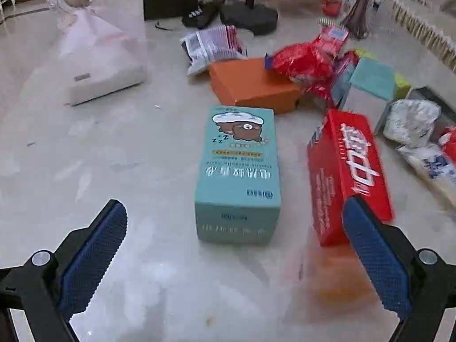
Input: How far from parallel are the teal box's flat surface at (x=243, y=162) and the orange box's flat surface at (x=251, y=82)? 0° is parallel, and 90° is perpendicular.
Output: 3°
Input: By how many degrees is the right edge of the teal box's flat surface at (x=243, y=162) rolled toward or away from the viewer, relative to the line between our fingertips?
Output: 3° away from the viewer
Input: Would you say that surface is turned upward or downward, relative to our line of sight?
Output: upward
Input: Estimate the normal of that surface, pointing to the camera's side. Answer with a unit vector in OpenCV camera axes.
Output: x=0.05, y=-0.62, z=-0.78
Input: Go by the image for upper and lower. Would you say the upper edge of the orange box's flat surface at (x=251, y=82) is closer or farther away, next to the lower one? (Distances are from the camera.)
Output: farther away
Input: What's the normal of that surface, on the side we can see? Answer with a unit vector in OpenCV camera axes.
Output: x=0.05, y=-0.58, z=-0.81
